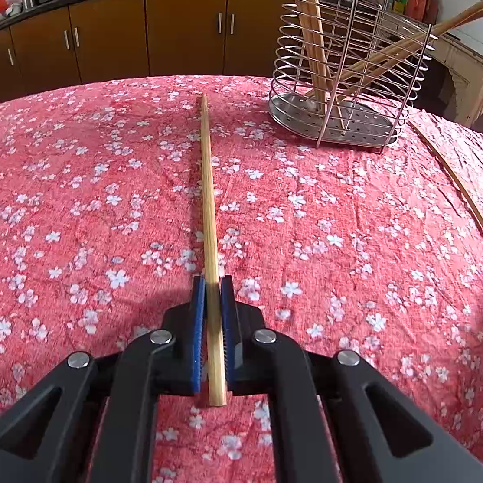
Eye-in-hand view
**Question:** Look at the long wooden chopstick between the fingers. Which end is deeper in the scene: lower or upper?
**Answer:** upper

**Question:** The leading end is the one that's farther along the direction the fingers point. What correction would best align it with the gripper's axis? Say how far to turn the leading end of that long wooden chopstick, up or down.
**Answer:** turn it 36° down

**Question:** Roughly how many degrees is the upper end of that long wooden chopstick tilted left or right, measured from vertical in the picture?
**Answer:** 3° left

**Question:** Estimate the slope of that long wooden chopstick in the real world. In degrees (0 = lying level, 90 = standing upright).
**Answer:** 0°

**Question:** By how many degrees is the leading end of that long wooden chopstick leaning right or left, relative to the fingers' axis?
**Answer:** 3° left

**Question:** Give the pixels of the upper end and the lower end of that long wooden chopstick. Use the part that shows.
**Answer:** (204, 93) and (218, 406)

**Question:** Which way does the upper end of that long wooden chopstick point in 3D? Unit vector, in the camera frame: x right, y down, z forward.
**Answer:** x=-0.11, y=-0.83, z=0.55

